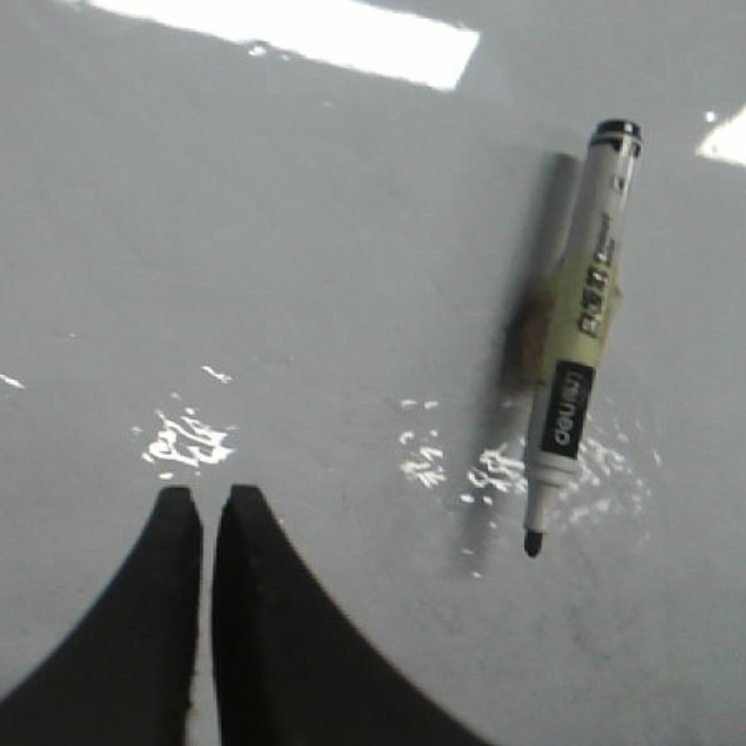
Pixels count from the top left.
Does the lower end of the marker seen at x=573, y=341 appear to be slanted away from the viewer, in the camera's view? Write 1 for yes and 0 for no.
0
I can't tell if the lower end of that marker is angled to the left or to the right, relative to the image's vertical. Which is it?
To the left
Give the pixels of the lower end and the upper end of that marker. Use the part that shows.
x=529, y=556 and x=620, y=120
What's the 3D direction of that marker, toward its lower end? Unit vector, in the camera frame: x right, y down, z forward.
[-0.23, 0.97, -0.10]
